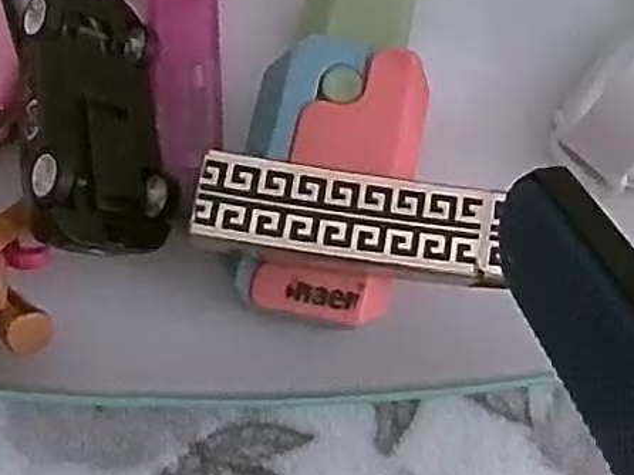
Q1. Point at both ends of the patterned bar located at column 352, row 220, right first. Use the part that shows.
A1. column 512, row 246 and column 193, row 187

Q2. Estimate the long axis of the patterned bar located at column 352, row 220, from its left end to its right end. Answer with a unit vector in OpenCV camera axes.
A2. (0.97, 0.20, 0.14)

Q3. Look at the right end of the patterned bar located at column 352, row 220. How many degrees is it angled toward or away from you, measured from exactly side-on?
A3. 10° away

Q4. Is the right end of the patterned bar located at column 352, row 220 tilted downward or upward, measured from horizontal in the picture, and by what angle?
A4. 11° down

